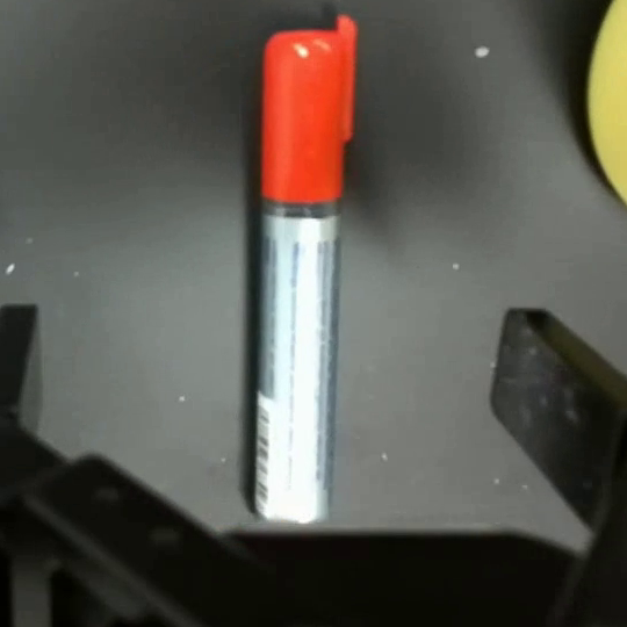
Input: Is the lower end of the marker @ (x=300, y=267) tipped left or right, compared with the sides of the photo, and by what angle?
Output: 2° left
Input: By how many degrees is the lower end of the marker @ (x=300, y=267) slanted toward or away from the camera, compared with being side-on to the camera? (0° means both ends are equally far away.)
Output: 22° away
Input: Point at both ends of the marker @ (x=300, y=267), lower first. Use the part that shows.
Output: (x=292, y=521) and (x=309, y=17)
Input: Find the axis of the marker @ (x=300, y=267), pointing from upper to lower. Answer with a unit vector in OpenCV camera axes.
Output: [-0.04, 0.92, 0.39]
